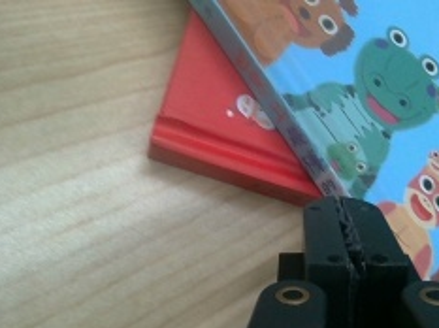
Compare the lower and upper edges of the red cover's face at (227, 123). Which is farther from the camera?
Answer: upper
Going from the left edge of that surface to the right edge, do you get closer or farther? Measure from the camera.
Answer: farther
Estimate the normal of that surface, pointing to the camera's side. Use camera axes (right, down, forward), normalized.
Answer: [0.24, -0.36, -0.90]
